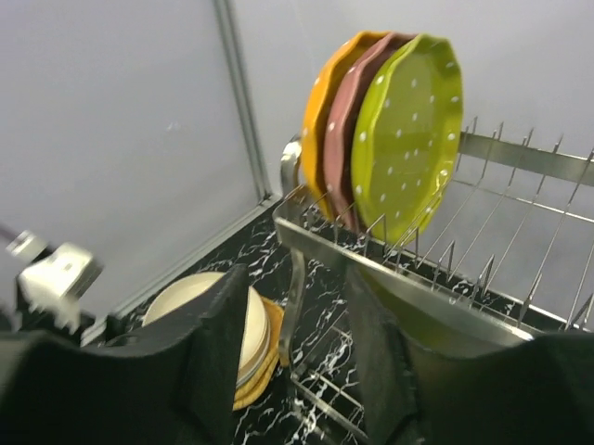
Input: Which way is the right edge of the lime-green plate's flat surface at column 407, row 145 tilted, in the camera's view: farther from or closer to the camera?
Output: farther
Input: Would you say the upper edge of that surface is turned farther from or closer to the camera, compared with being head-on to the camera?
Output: closer
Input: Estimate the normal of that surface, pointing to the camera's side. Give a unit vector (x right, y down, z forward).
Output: [0.74, 0.26, -0.63]
